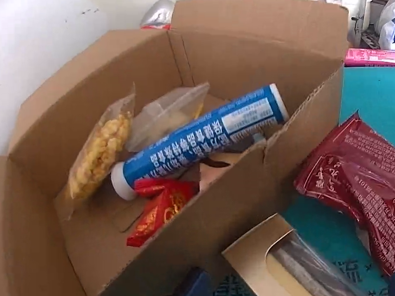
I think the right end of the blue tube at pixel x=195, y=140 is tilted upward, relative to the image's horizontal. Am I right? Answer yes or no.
Yes
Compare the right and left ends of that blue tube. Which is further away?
Left
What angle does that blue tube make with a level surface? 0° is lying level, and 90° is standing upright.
12 deg
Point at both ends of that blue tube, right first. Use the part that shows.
x=282, y=101 and x=113, y=187
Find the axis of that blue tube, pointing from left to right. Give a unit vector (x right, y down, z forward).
(0.84, -0.40, -0.36)
